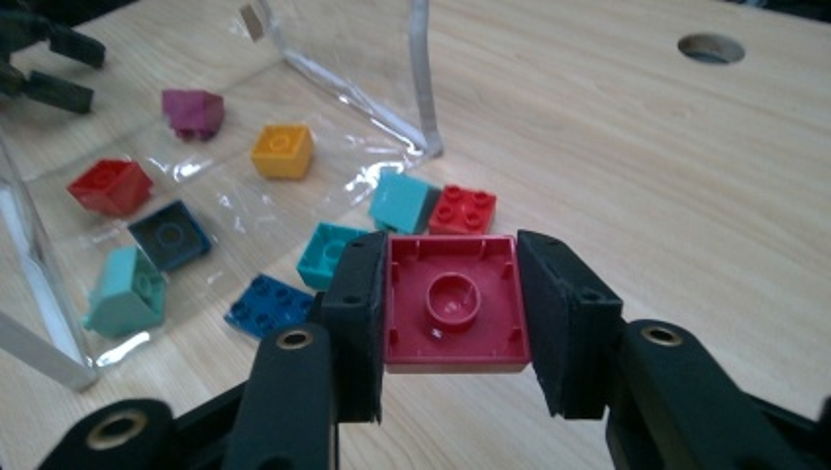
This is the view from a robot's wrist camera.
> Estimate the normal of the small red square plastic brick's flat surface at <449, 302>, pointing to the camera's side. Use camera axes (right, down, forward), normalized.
(-0.02, -0.55, -0.83)
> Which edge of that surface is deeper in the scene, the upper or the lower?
The upper edge
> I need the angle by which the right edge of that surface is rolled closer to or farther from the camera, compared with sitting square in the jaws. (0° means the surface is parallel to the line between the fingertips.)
Closer to the camera by 1°
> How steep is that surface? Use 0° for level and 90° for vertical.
5°
